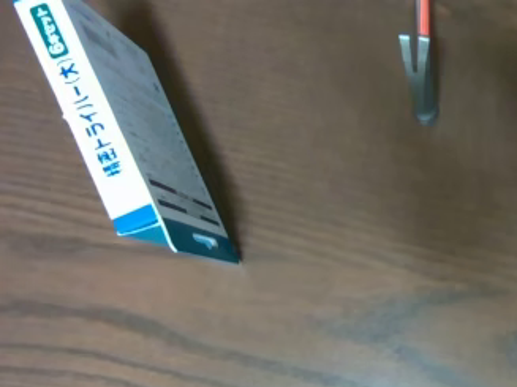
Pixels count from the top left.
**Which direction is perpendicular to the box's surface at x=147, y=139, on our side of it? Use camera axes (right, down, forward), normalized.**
x=0.85, y=-0.45, z=-0.27

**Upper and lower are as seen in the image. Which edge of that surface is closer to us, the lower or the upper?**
Lower

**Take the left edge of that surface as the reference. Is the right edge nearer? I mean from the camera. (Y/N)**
N

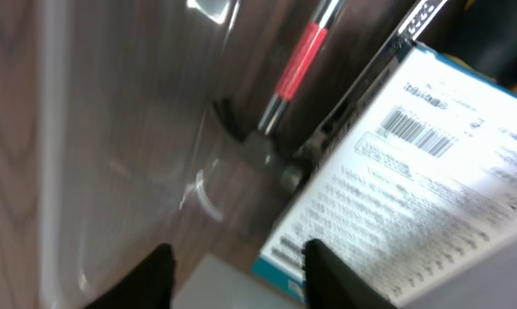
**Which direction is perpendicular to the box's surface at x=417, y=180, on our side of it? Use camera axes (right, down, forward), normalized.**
x=-0.34, y=0.53, z=-0.78

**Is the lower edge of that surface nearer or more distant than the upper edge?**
More distant

